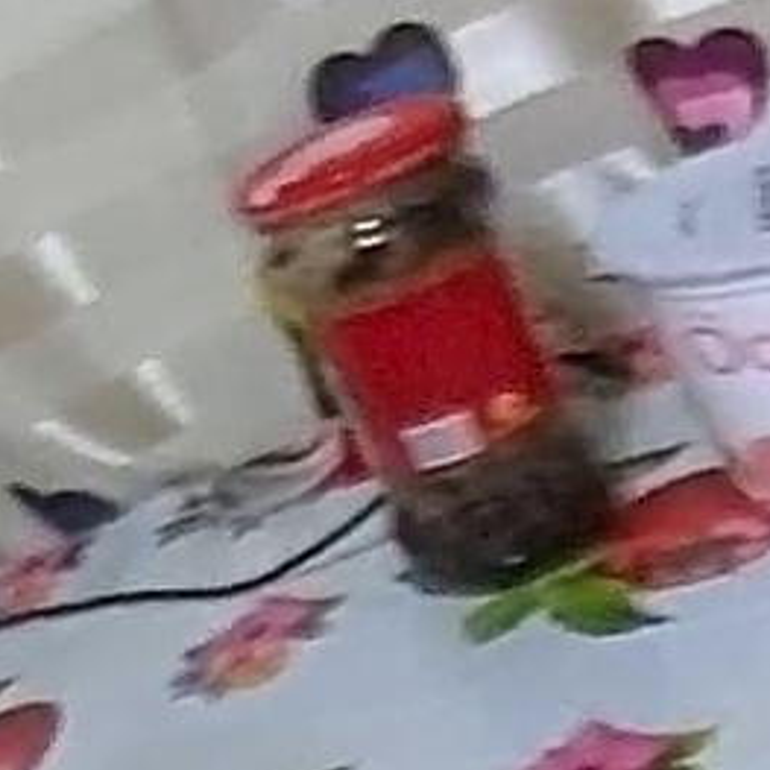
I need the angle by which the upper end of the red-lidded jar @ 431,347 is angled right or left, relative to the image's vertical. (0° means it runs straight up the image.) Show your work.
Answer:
Ends: upper 331,120; lower 532,576
Result: Left by 24°
